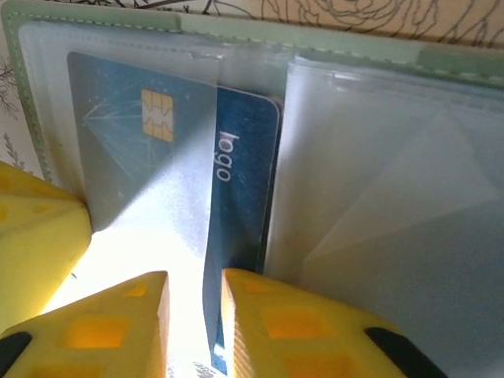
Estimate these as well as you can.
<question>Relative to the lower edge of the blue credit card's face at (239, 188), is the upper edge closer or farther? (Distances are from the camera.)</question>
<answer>Closer.</answer>
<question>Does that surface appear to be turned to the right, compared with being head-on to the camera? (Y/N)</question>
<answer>N</answer>
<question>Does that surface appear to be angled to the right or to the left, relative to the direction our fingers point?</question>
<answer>To the left.</answer>
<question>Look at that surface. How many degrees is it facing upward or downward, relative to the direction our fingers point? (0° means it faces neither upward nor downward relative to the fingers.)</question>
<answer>Downward by 1 deg.</answer>
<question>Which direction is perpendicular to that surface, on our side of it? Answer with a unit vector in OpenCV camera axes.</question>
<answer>[-0.46, 0.46, -0.76]</answer>
